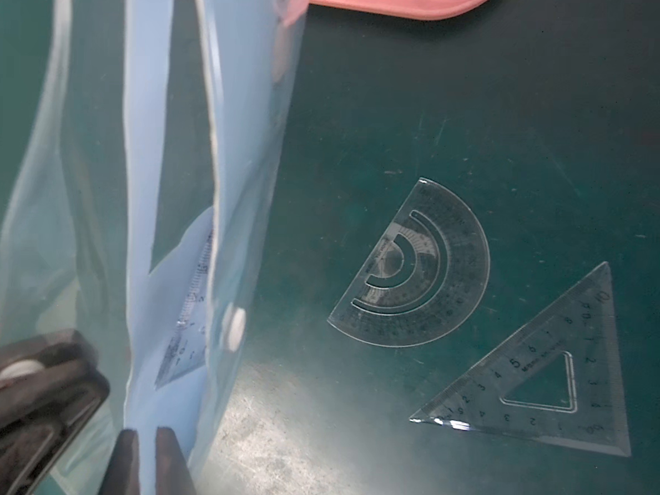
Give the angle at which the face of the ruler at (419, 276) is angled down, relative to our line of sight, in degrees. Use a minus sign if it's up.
0
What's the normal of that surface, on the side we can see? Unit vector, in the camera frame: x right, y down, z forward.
[-0.13, -0.06, -0.99]
